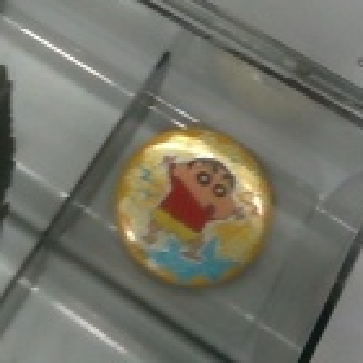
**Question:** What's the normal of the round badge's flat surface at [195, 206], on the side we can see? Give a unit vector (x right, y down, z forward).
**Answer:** (0.10, -0.14, -0.98)

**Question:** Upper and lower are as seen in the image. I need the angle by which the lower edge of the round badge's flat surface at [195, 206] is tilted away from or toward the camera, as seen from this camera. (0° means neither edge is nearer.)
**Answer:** 6° toward the camera

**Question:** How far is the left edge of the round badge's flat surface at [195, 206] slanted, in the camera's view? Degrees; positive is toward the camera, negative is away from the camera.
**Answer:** 7

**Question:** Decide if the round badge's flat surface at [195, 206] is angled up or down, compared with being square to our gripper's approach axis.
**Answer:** up

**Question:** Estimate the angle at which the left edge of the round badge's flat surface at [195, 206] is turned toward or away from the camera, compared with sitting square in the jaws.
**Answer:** 1° toward the camera

